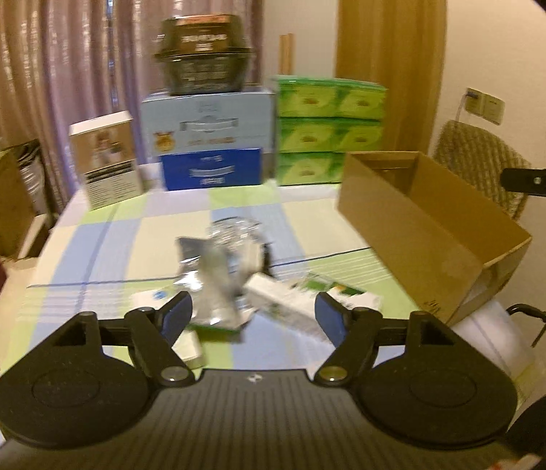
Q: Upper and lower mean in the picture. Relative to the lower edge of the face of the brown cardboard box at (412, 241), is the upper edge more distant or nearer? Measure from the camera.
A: Nearer.
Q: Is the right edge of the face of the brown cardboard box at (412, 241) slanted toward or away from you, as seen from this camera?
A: Toward me.
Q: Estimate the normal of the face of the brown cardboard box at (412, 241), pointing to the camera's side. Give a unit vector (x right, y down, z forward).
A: [-0.95, 0.18, -0.26]
